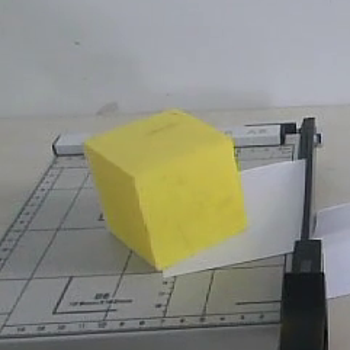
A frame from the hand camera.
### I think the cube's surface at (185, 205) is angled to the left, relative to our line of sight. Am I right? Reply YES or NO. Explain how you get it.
Normal (right, down, forward): x=0.49, y=0.33, z=-0.81
Result: NO

